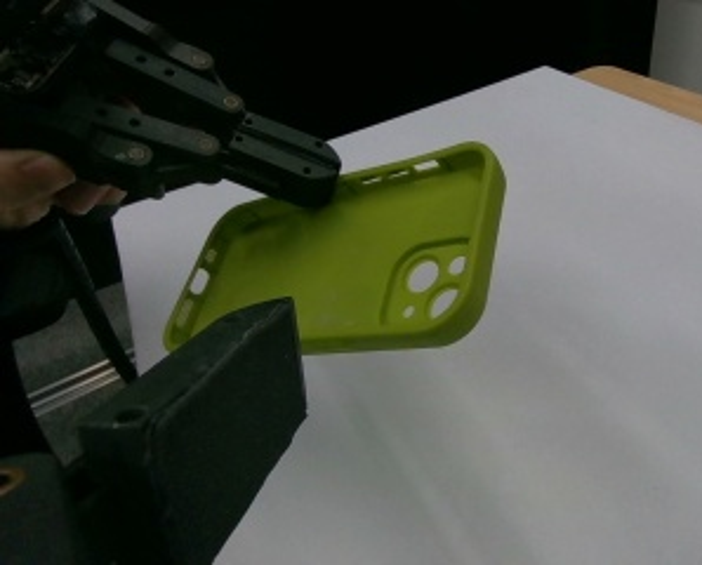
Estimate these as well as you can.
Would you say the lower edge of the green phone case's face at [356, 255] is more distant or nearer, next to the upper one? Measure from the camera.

Nearer.

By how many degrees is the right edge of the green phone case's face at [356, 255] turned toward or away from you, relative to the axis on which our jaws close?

26 deg toward.

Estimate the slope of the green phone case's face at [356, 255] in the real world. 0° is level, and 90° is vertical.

27 deg.

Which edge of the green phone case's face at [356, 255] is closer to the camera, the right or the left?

Right.

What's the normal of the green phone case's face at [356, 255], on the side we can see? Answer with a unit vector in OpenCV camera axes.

x=-0.63, y=-0.46, z=-0.62

